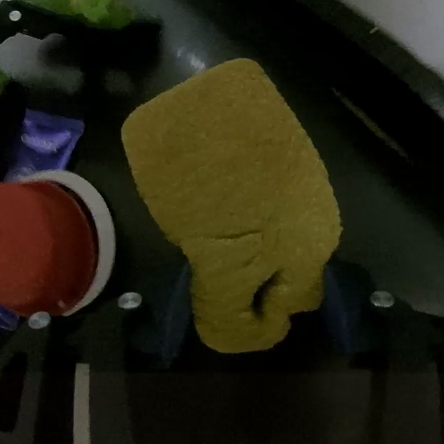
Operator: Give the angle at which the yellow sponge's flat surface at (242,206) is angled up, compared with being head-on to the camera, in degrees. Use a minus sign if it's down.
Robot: -8
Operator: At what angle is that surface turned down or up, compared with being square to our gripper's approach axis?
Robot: 15° up
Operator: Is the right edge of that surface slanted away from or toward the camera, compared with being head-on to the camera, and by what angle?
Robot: 0°
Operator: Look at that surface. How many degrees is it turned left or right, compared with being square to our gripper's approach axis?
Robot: 3° right
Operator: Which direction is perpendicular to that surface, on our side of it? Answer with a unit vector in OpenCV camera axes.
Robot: [-0.06, 0.18, -0.98]
